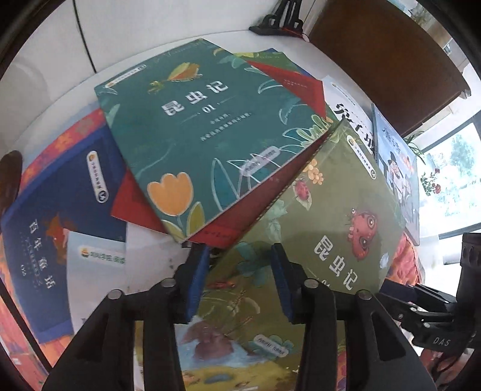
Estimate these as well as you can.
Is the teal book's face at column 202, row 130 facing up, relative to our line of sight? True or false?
true
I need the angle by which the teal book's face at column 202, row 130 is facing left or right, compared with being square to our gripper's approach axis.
right by 6 degrees
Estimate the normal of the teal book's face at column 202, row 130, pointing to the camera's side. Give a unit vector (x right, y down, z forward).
(0.11, -0.32, -0.94)
